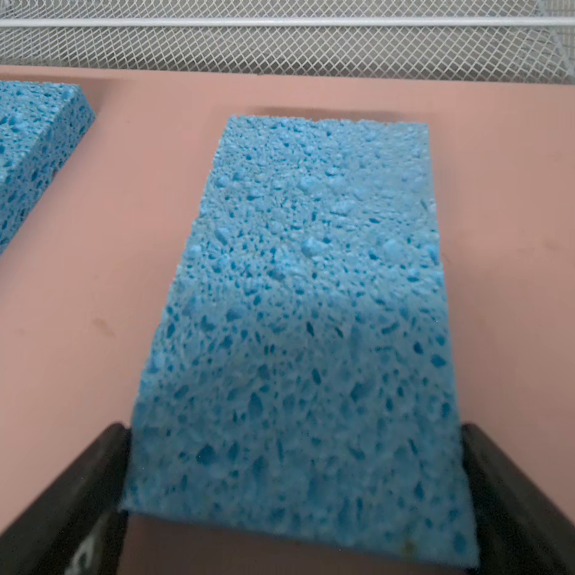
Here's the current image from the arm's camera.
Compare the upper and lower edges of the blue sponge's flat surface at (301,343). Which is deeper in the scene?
Upper
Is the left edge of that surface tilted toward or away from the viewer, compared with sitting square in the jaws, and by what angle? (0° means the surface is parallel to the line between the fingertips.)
2° away
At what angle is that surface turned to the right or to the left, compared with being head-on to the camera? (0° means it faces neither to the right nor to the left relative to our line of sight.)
1° left
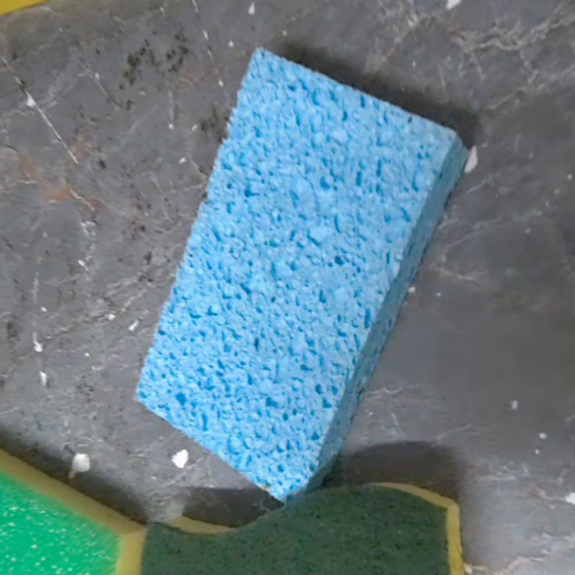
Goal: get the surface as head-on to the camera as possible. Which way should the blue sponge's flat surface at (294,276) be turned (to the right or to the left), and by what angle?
Turn it 30° right
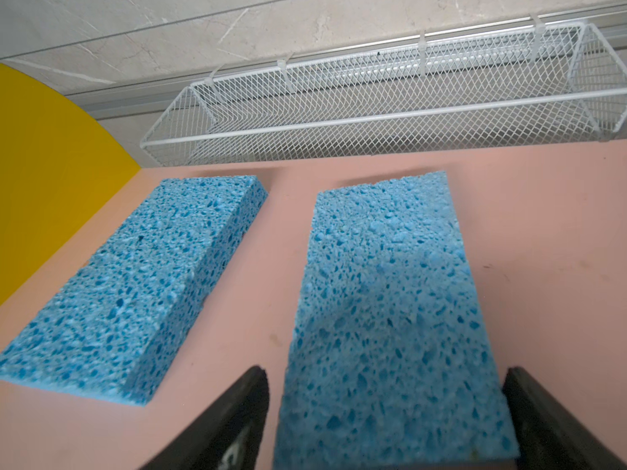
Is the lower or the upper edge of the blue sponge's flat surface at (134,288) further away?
Upper
